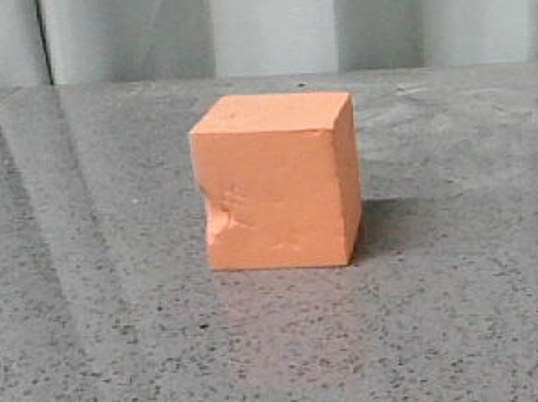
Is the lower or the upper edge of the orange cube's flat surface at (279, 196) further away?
the lower edge
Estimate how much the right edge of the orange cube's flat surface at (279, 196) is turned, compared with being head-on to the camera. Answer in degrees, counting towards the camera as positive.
11
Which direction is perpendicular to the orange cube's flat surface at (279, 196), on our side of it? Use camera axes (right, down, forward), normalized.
(-0.18, 0.38, -0.91)
